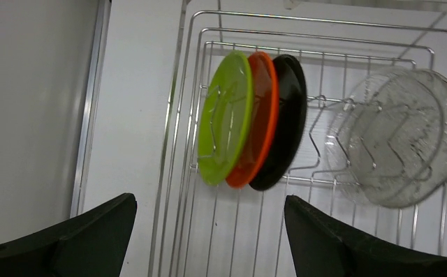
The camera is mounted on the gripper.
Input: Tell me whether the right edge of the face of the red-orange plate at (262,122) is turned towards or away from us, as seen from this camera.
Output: towards
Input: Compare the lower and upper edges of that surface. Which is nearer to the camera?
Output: lower
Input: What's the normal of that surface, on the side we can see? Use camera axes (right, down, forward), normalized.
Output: (-0.92, -0.16, -0.37)
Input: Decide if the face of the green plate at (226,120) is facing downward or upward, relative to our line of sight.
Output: up
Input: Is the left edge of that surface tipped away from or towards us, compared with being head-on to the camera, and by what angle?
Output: away by 67 degrees
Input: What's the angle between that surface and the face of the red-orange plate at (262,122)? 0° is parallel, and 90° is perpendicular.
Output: 2 degrees
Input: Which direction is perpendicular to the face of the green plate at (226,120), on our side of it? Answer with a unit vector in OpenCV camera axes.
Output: (-0.91, -0.19, -0.38)
